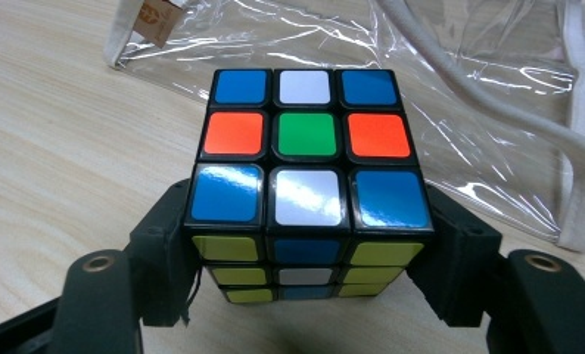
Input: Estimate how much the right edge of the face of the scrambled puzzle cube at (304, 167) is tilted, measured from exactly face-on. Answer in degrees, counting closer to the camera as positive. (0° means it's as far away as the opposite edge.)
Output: -3
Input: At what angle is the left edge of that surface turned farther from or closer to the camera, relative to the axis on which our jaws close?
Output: 3° farther from the camera
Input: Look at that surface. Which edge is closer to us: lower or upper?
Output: the lower edge
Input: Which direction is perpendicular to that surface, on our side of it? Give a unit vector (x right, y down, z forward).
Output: (0.02, -0.52, -0.86)
